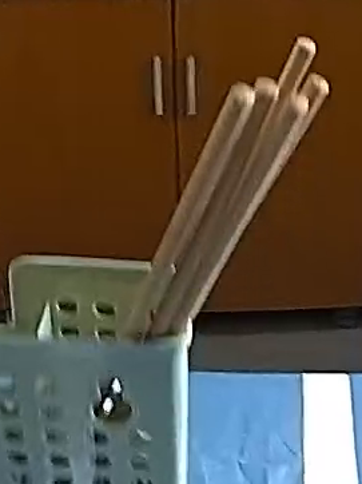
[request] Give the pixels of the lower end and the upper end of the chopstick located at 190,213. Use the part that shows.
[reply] 128,340 and 250,85
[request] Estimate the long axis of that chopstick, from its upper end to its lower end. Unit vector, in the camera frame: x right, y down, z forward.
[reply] x=-0.31, y=0.64, z=0.70
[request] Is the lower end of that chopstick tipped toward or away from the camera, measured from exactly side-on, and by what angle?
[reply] 44° away
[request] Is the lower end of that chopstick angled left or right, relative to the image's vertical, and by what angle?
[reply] 25° left
